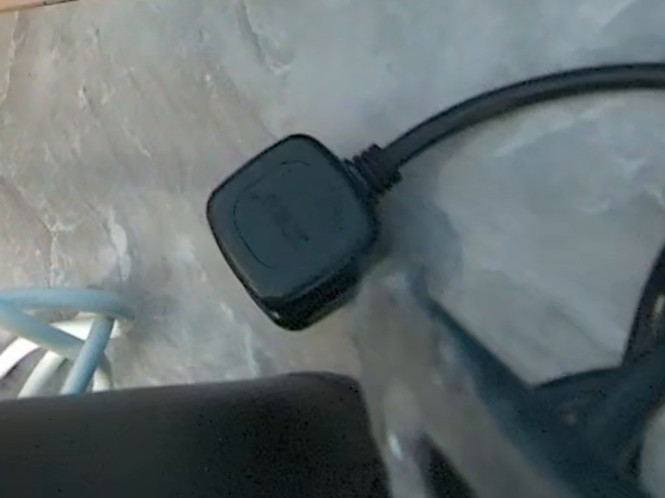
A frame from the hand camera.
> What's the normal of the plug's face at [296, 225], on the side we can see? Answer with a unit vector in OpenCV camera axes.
(-0.19, -0.21, -0.96)
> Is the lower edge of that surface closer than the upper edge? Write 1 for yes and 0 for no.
1
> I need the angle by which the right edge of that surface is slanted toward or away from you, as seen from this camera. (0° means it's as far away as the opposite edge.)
13 degrees toward
